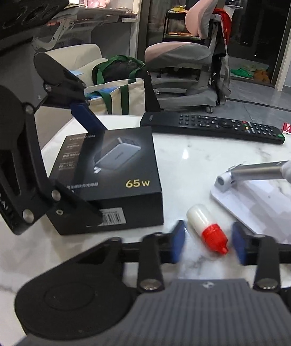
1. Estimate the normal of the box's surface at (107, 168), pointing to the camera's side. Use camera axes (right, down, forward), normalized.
x=-0.05, y=-0.74, z=-0.67
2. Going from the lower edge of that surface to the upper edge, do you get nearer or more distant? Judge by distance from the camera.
more distant
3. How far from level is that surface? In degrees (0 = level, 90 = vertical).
2 degrees
